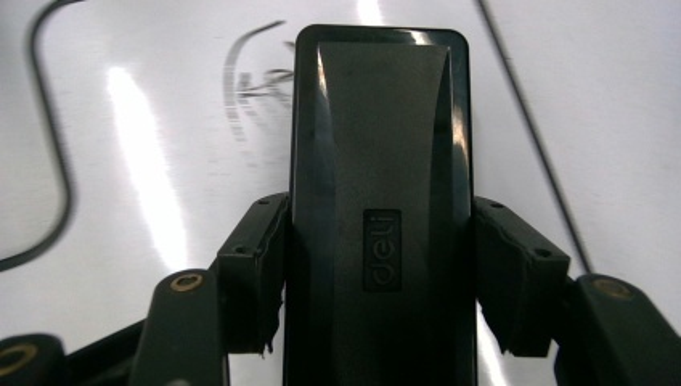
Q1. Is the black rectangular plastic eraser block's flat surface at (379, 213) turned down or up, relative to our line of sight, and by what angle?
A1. Up by 3°.

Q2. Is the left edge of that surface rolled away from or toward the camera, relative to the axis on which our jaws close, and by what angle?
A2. 0°.

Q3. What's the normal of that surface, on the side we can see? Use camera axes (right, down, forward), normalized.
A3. (0.01, -0.11, -0.99)

